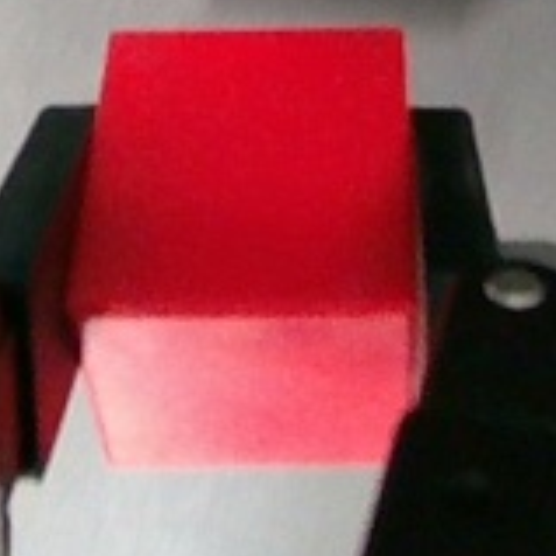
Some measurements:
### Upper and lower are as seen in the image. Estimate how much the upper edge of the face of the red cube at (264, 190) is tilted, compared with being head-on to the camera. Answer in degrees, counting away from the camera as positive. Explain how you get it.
Normal (right, down, forward): (-0.02, -0.45, -0.89)
Result: 30

